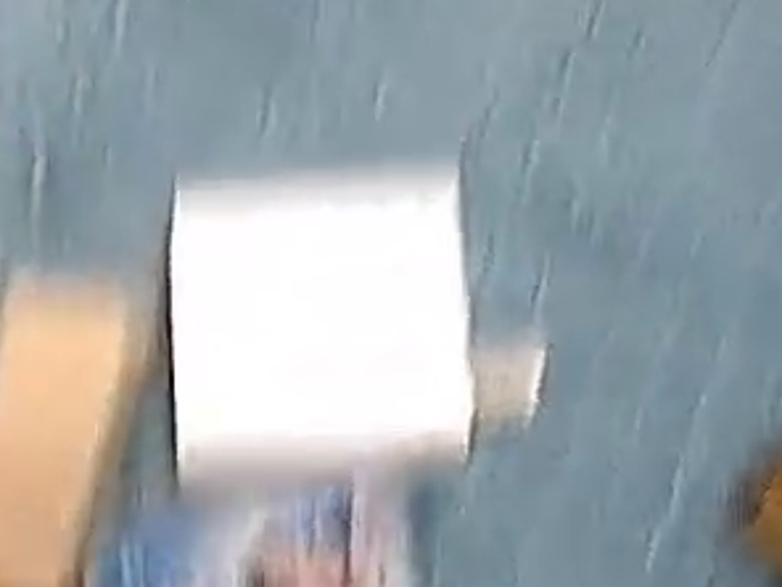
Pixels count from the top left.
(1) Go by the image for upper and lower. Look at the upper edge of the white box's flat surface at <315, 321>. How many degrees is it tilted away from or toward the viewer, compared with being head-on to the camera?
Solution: away by 19°
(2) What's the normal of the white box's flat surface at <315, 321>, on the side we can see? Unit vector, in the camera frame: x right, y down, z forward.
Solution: x=0.02, y=-0.34, z=-0.94
